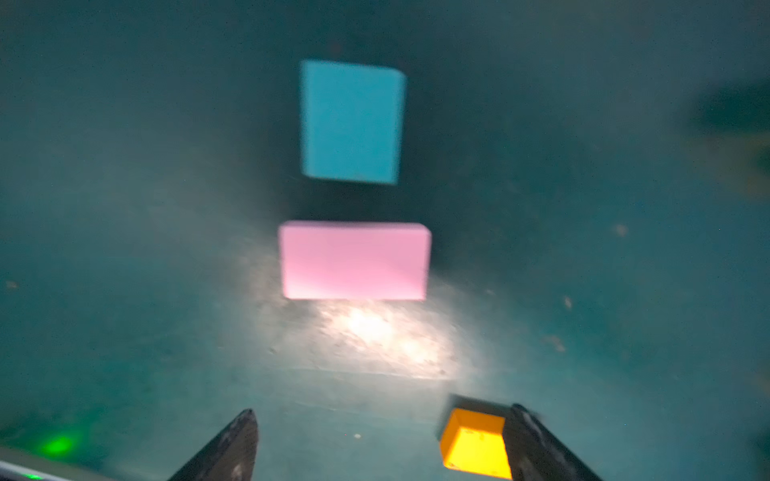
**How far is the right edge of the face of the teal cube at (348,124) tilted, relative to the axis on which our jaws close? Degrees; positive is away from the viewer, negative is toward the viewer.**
1

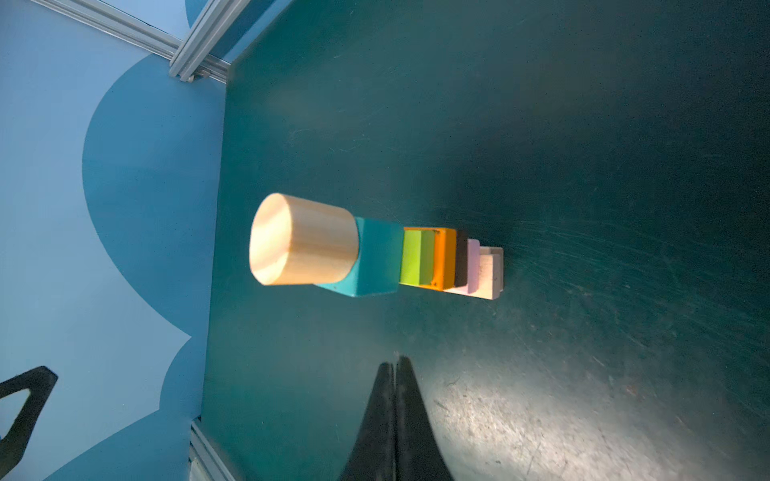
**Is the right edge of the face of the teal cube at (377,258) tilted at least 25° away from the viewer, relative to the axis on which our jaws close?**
yes

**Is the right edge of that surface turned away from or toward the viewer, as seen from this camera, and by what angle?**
away by 46°

